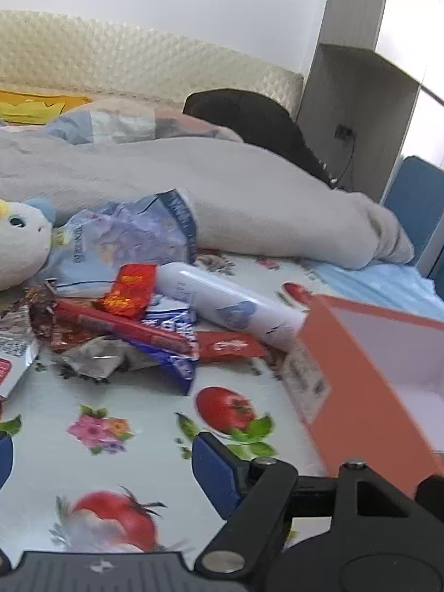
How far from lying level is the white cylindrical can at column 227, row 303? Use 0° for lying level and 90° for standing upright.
2°

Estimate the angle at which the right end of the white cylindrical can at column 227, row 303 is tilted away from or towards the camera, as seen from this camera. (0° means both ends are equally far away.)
0°

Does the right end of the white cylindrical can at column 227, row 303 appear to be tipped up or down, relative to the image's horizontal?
down

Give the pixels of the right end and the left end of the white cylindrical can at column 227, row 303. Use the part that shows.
column 297, row 336 and column 156, row 271

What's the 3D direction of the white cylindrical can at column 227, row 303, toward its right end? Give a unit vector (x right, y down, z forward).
[0.91, 0.41, -0.01]

